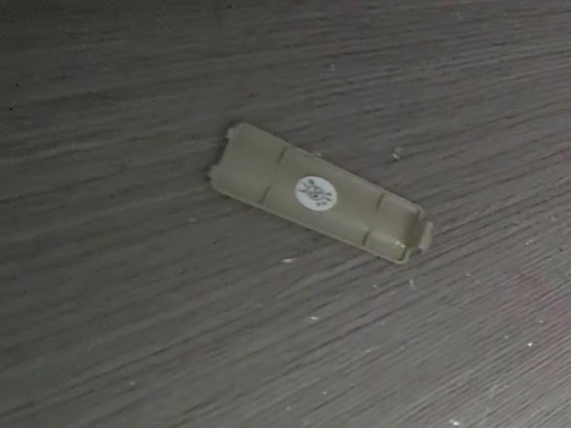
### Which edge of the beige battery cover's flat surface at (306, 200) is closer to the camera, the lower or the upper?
lower

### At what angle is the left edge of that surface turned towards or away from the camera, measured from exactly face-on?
16 deg towards

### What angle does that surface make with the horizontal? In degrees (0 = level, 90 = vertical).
1 deg

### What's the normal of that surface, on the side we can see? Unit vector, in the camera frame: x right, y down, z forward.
x=0.25, y=-0.15, z=-0.96

